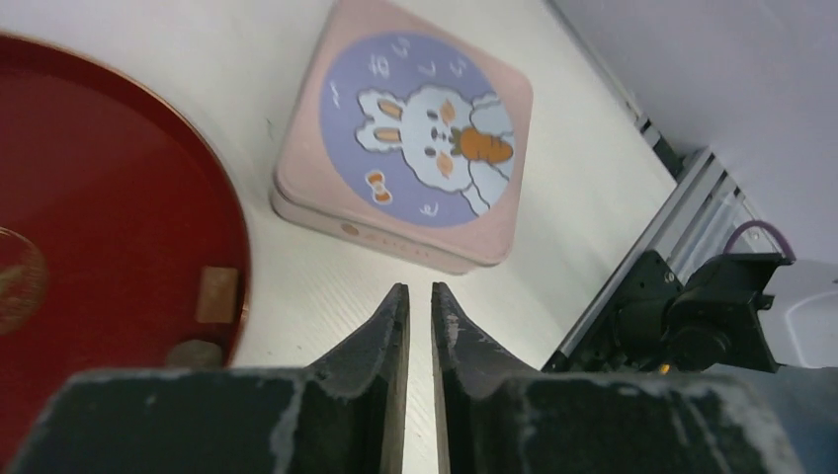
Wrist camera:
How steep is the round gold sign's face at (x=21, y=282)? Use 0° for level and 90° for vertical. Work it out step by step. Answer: Normal (right, down, forward): [0.39, -0.23, -0.89]
Up: [0.39, -0.23, -0.89]
Result: 0 deg
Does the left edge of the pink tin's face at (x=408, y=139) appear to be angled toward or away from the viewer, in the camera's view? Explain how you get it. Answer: Normal (right, down, forward): [0.37, -0.21, -0.90]
Result: toward the viewer
